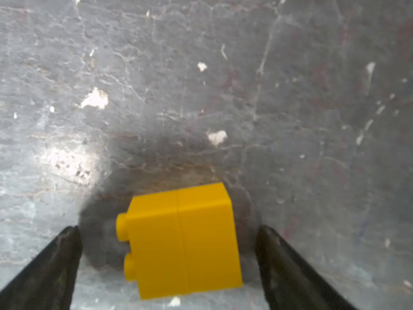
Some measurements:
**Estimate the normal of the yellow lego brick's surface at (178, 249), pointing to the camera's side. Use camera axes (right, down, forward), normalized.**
(0.12, 0.29, -0.95)

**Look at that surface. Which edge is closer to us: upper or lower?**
upper

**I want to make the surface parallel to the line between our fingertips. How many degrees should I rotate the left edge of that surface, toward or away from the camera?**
turn it toward the camera by 1°

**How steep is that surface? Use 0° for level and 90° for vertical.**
1°

